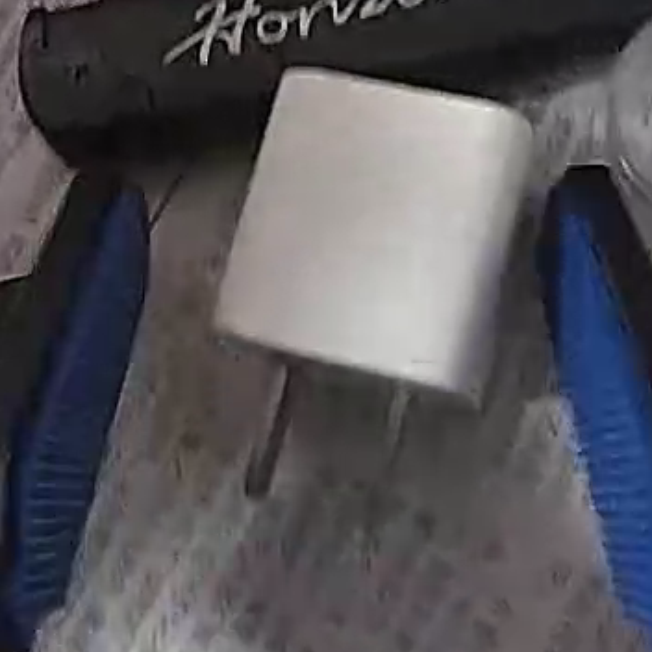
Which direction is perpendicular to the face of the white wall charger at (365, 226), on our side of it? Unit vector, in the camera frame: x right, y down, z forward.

(-0.19, -0.07, -0.98)

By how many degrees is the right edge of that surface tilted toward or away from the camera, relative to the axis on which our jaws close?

Toward by 10°.

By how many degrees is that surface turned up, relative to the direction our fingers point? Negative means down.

40

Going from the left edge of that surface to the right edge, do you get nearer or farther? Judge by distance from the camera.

Nearer.

